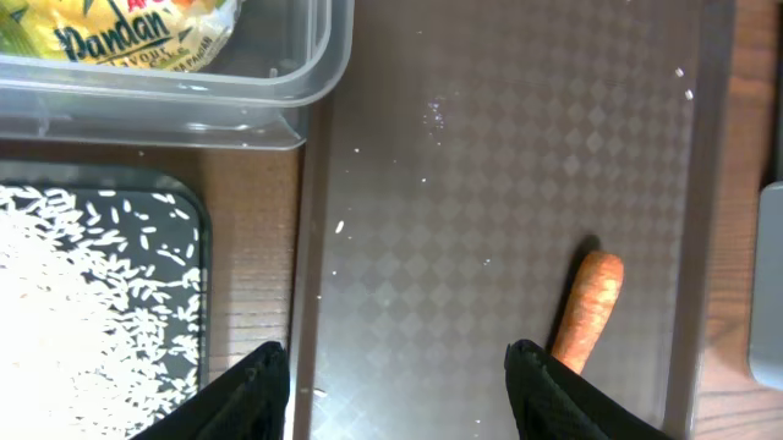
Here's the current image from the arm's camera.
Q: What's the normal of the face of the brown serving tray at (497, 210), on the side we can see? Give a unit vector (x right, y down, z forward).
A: [0.30, 0.05, -0.95]
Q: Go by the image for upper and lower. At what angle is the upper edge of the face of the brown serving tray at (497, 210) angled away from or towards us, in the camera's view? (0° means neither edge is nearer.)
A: Towards by 2 degrees
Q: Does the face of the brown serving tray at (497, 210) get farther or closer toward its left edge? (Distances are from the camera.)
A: Closer
